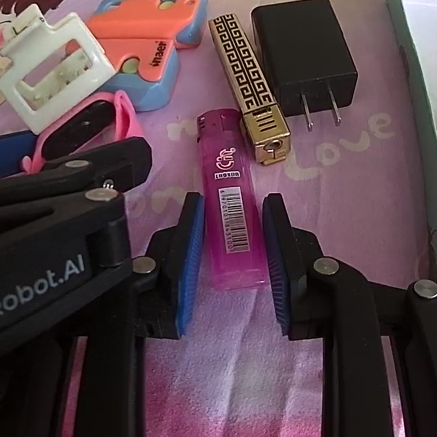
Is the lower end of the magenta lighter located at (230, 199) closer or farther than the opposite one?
Closer.
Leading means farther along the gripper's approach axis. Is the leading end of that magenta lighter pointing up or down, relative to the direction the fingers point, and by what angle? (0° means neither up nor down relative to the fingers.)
Up by 33 degrees.
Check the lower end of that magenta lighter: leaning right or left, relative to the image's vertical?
Right.
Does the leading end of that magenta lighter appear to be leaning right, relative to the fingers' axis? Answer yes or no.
No.
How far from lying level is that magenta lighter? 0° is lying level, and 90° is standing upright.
6 degrees.
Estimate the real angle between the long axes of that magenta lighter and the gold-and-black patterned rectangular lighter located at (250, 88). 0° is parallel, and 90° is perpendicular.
10 degrees.
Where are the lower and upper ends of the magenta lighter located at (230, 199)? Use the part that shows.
(244, 288) and (216, 109)
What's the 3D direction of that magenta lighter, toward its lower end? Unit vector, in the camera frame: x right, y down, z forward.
(0.12, 0.90, -0.42)
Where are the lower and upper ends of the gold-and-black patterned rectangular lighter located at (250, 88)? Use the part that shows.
(278, 162) and (222, 15)
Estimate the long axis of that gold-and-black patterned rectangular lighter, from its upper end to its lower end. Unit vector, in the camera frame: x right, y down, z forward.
(0.23, 0.93, -0.29)
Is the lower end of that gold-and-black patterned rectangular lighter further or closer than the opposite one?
Closer.
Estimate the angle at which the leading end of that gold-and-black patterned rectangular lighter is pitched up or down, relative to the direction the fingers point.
Up by 41 degrees.
